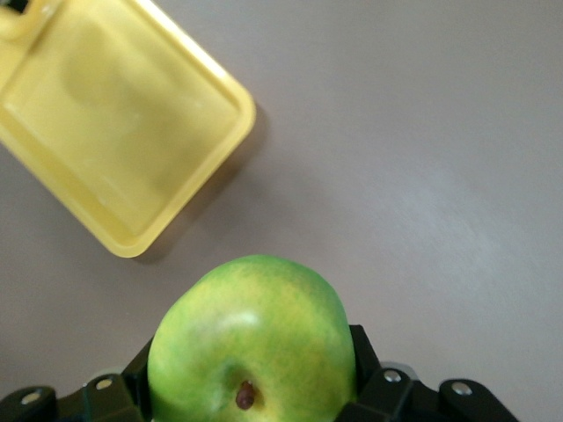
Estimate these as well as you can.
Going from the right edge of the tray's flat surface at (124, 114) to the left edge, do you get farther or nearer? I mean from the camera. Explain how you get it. Normal (right, down, forward): [-0.17, 0.09, -0.98]
Result: Farther.
